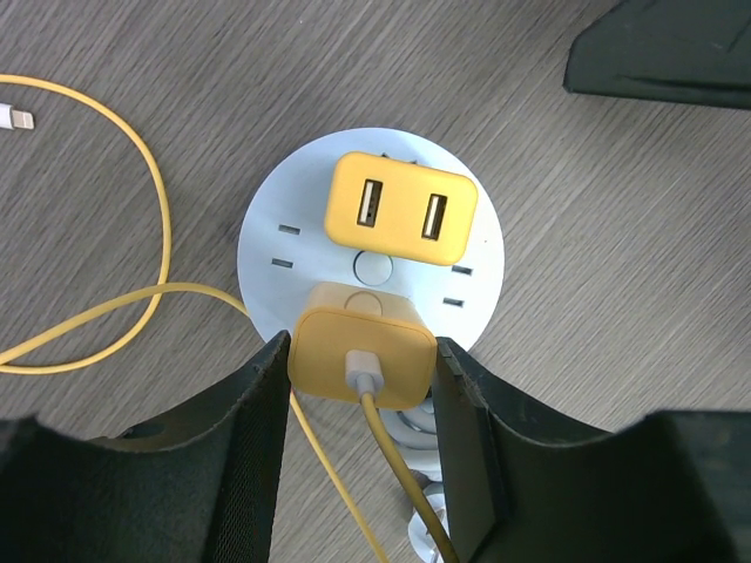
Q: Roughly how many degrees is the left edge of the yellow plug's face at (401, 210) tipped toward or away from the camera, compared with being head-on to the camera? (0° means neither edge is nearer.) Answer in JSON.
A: {"direction": "toward", "degrees": 5}
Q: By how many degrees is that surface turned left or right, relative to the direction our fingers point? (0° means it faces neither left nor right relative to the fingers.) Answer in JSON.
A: {"direction": "right", "degrees": 1}
